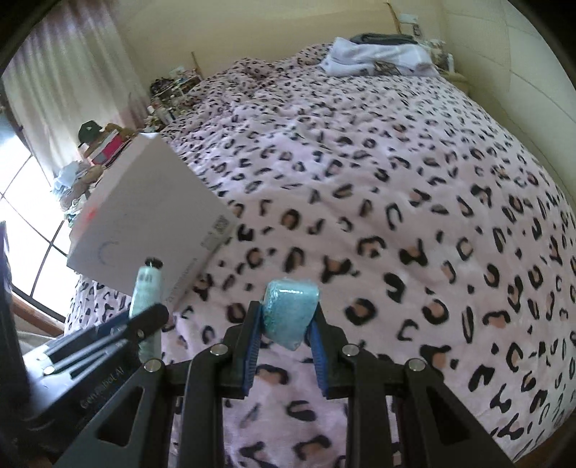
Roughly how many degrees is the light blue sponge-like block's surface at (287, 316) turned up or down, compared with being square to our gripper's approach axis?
Down by 4°.

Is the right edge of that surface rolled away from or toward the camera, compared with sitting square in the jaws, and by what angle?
Toward by 7°.

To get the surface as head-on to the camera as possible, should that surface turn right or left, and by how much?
Turn it right by 8°.

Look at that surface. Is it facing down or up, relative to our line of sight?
Down.

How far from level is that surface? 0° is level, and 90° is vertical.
51°.

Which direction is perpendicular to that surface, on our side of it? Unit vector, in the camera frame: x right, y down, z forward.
[-0.10, 0.25, -0.96]

